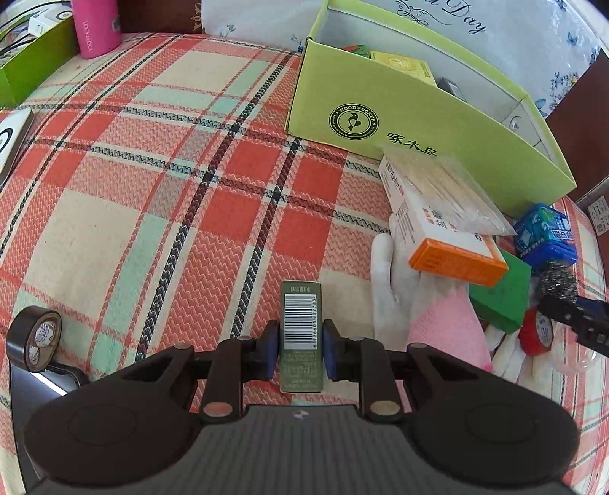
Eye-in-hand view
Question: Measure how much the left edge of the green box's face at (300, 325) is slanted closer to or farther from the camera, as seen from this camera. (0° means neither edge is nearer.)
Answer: closer by 2 degrees

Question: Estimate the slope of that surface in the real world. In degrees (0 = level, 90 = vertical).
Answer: 11 degrees

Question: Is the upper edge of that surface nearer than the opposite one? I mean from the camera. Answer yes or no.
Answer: no

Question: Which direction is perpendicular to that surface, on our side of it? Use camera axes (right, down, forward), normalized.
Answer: (0.04, -0.44, -0.90)

